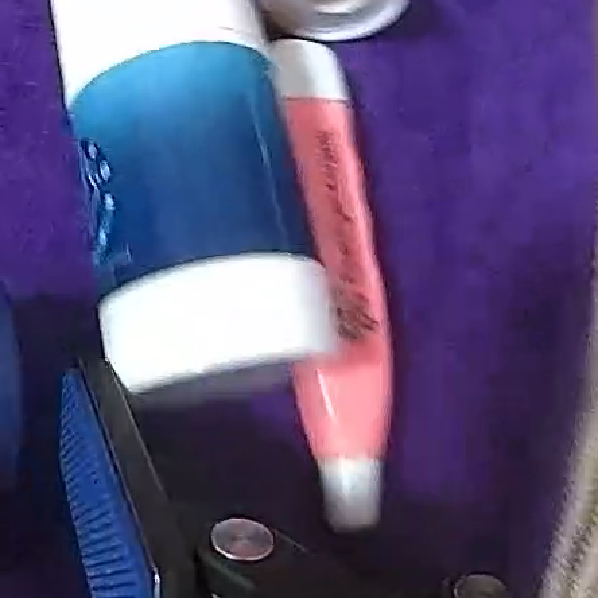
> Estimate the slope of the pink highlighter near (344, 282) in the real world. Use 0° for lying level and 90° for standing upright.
0 degrees
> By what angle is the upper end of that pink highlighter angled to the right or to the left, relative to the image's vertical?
to the left by 5 degrees
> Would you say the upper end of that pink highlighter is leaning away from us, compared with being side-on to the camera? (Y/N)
Y
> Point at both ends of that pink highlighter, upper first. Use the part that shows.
(310, 36) and (354, 529)
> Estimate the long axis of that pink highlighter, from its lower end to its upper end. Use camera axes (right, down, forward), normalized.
x=-0.08, y=-0.97, z=0.24
